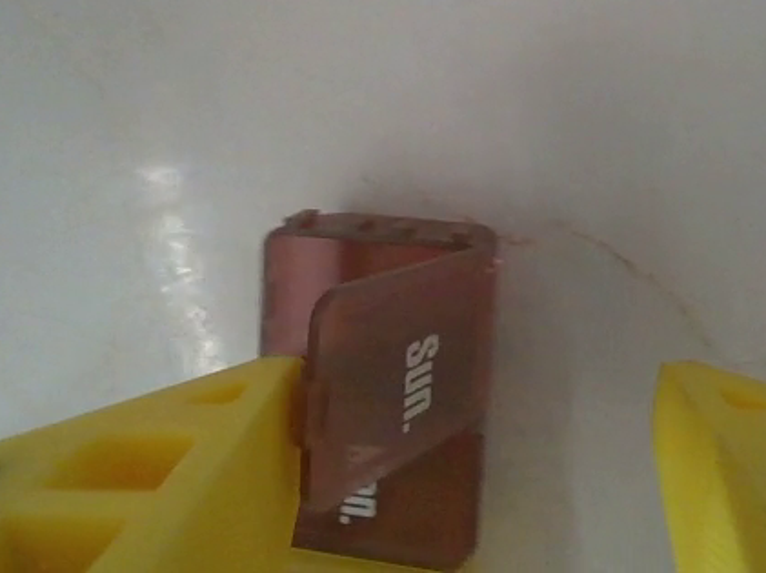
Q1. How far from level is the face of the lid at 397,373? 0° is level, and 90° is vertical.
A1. 65°.

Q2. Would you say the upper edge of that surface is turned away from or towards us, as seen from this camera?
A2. Towards.

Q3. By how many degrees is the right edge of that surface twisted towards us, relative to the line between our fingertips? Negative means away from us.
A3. -57

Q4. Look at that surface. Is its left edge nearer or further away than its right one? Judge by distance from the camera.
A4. Nearer.

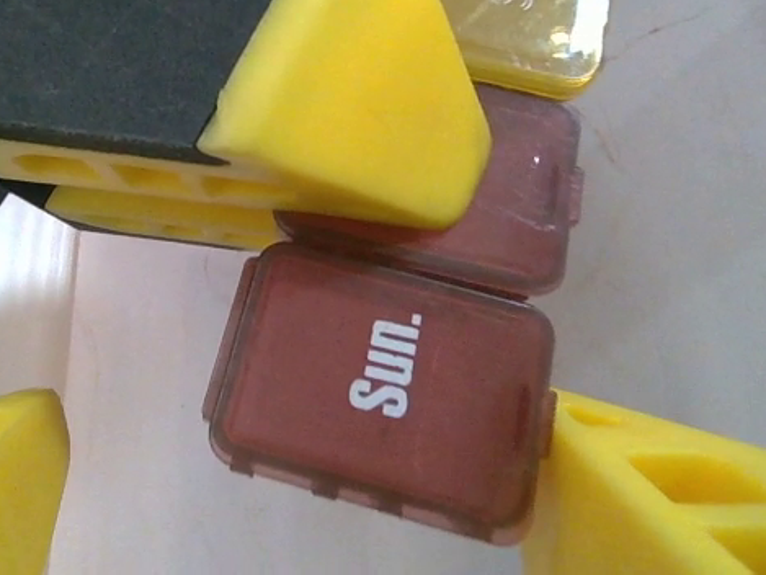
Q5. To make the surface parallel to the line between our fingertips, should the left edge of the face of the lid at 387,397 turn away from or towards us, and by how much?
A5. Turn it towards us by 3°.

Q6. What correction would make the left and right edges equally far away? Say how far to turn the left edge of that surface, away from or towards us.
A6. Turn it away from us by 6°.

